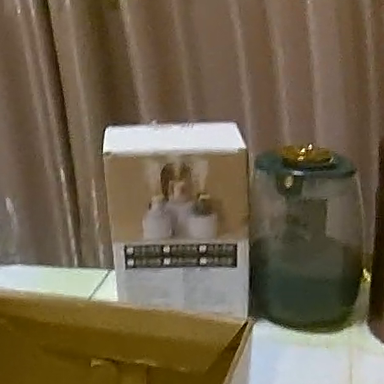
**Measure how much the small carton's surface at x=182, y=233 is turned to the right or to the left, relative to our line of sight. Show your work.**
Normal (right, down, forward): x=0.06, y=0.28, z=-0.96
Result: 2 degrees right

